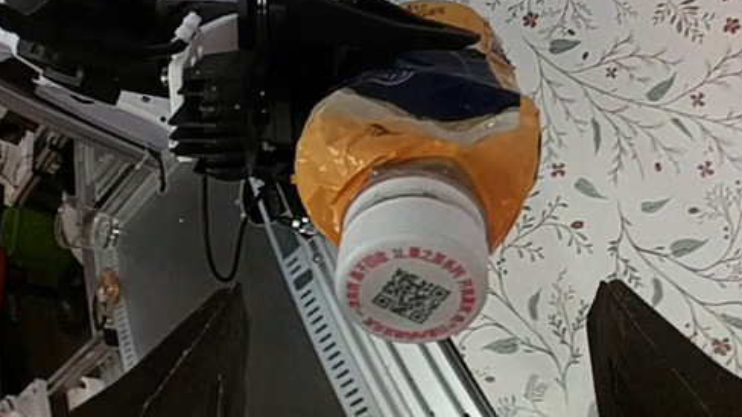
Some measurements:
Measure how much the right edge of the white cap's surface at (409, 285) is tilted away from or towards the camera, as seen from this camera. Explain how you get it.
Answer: Normal (right, down, forward): (-0.15, 0.61, -0.78)
Result: towards the camera by 7°
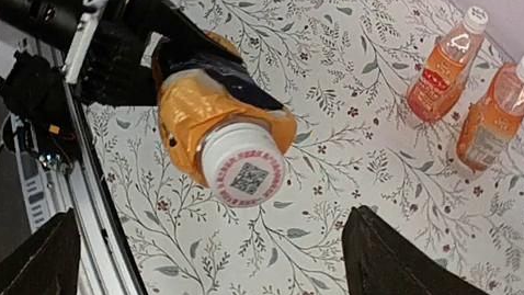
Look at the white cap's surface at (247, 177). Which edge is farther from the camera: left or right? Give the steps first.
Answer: Normal (right, down, forward): (0.26, 0.43, -0.86)
Result: the right edge
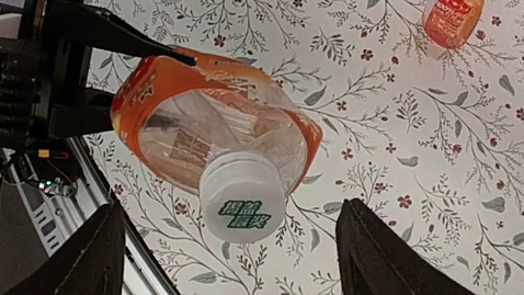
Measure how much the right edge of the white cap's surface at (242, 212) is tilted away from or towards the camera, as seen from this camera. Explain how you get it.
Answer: Normal (right, down, forward): (0.14, 0.53, -0.84)
Result: away from the camera by 7°
